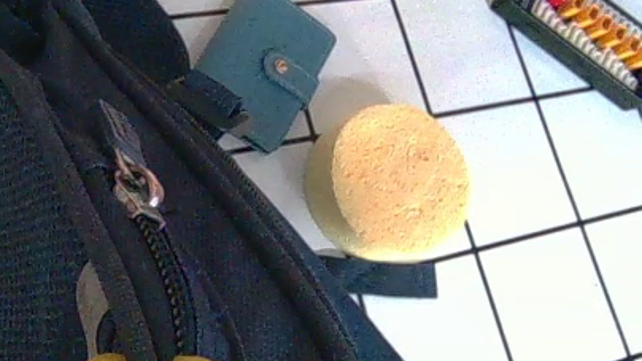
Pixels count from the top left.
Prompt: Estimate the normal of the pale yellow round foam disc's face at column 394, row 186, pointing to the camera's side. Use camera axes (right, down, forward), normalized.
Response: (0.45, -0.20, -0.87)

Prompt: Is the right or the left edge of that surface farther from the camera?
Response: The right edge

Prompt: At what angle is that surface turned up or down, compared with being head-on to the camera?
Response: 13° up

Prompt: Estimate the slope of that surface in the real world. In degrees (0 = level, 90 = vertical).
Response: 3°

